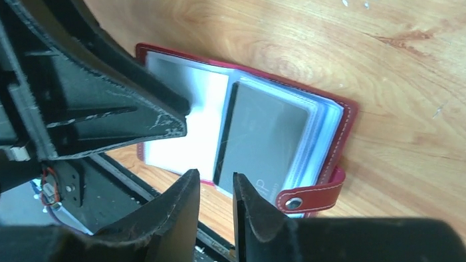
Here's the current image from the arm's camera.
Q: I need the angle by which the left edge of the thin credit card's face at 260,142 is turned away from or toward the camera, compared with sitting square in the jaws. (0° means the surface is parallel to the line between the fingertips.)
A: Away by 32°
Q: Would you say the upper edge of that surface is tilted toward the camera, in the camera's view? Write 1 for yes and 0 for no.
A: 1
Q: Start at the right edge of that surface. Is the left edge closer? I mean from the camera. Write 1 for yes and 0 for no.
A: 0
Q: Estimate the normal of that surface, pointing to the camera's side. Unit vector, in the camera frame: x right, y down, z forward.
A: [-0.52, 0.29, -0.80]
